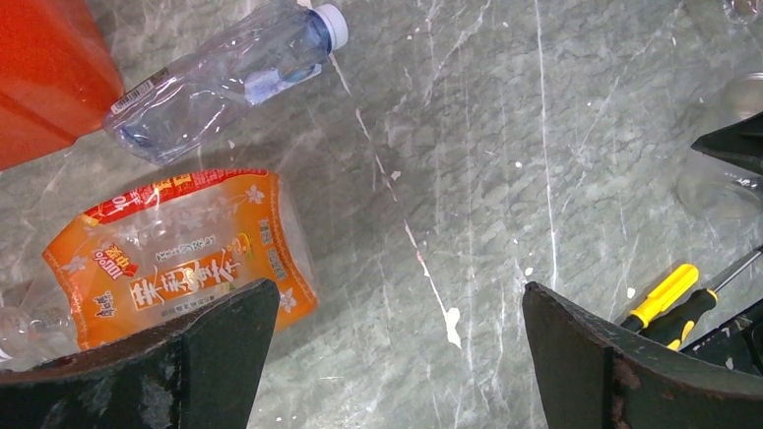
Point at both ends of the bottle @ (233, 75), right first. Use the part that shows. (339, 10) and (120, 145)
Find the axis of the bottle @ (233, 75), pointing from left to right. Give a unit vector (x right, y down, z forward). (0.79, -0.59, 0.16)
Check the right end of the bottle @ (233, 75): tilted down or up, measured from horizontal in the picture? Up.
